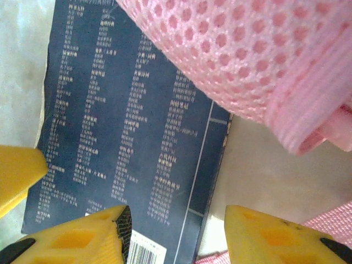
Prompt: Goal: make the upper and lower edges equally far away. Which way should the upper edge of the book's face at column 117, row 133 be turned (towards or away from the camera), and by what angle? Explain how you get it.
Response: Normal (right, down, forward): [-0.34, 0.03, -0.94]
Result: turn it 3 deg away from the camera

